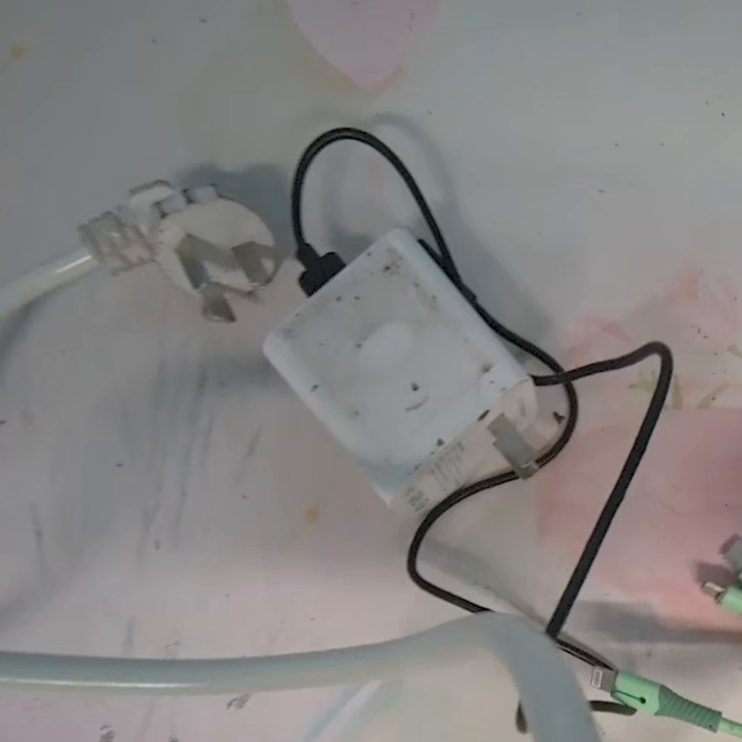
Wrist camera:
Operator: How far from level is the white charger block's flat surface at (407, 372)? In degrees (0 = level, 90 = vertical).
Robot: 1 degree
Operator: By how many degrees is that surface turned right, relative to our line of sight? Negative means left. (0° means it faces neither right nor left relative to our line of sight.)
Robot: -17
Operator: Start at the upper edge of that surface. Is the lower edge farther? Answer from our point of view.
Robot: no
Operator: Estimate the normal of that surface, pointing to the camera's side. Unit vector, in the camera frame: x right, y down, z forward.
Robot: x=-0.32, y=-0.39, z=-0.86
